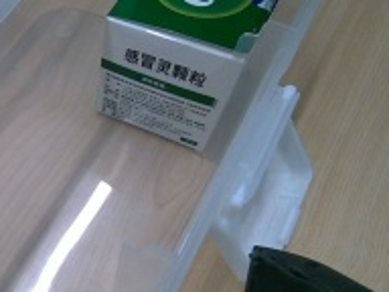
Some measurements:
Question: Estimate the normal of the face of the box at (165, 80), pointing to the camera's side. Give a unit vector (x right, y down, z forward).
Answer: (-0.32, 0.68, -0.66)

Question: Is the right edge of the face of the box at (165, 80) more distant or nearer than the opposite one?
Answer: nearer

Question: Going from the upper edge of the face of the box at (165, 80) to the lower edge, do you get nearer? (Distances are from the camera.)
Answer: no

